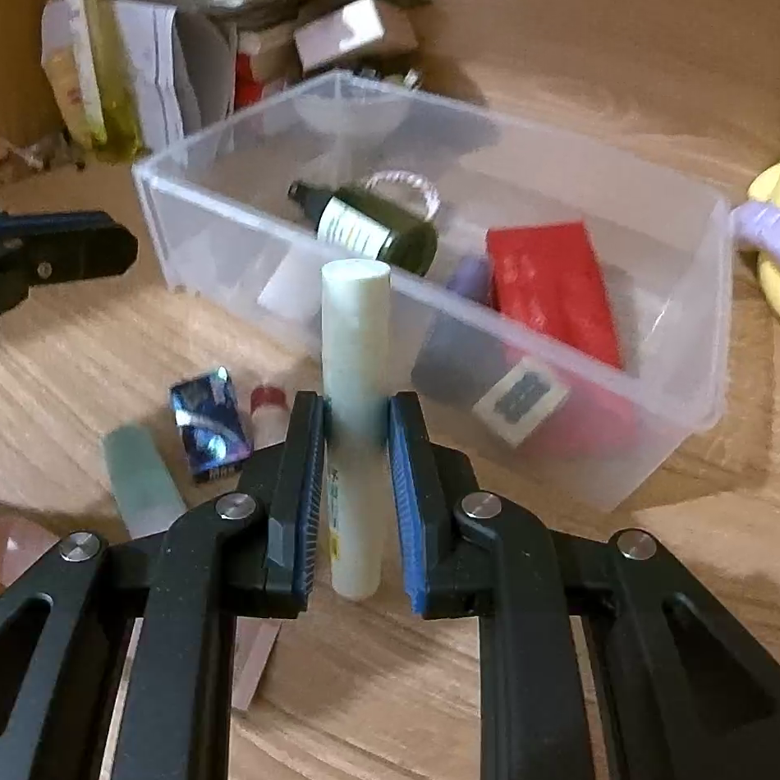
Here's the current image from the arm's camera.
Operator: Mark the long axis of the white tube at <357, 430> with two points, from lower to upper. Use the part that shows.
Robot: <358, 599> and <355, 259>
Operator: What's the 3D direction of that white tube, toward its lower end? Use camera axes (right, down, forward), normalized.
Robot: (-0.02, 0.87, 0.49)
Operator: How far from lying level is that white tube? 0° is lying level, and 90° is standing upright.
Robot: 67 degrees
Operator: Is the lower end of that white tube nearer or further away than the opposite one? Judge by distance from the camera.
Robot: further away
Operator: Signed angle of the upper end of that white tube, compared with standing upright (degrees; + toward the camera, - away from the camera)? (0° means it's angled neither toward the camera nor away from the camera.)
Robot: -23
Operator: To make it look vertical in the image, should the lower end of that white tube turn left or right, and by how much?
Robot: turn it 1 degree left
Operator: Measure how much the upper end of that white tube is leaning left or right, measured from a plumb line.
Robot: 0 degrees
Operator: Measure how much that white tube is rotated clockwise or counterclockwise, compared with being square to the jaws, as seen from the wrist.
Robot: 1 degree counterclockwise
